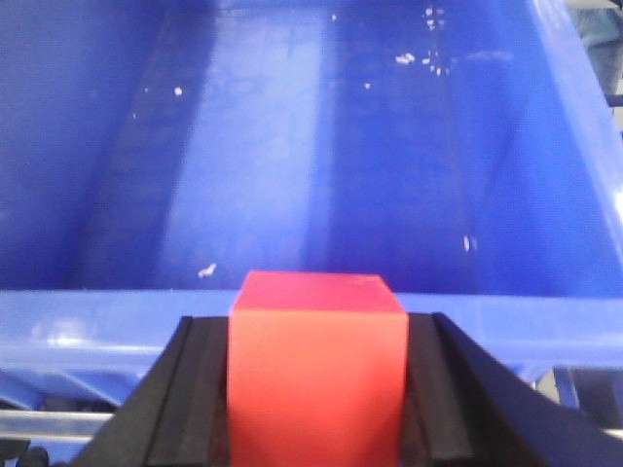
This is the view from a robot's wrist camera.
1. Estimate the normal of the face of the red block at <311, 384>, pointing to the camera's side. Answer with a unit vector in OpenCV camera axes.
(0.07, 0.15, -0.99)
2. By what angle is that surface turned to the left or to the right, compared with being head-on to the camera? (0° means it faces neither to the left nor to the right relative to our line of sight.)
Right by 4°.
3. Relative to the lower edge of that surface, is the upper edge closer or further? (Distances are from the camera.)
Closer.
